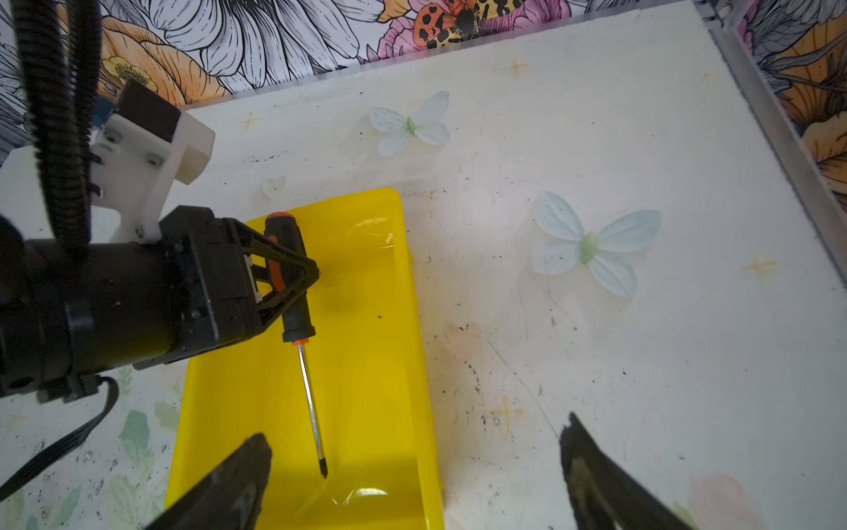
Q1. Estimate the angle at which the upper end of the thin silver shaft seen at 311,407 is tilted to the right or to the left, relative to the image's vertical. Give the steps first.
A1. Ends: upper 299,344; lower 325,478
Result: 11 degrees left

